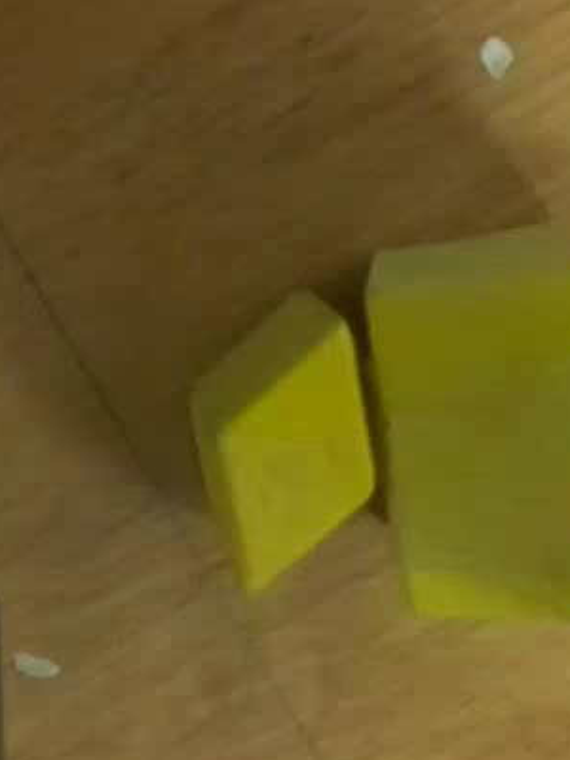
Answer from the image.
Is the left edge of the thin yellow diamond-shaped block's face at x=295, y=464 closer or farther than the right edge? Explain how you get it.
Normal (right, down, forward): (0.51, 0.25, -0.82)
Result: closer
